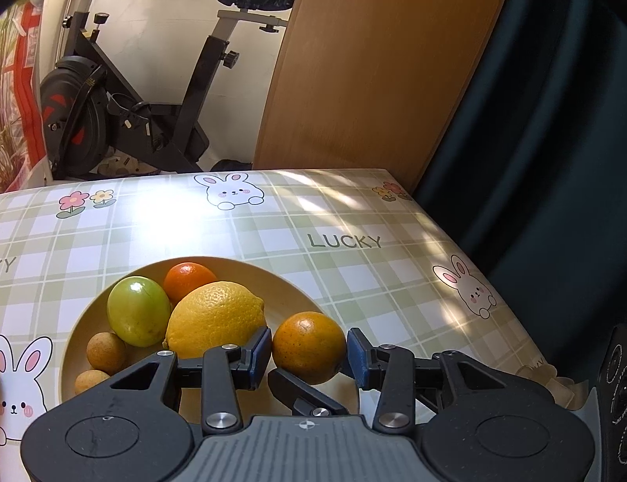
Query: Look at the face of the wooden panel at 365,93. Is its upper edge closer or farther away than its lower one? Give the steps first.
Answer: Normal (right, down, forward): x=-0.08, y=0.65, z=-0.76
Result: closer
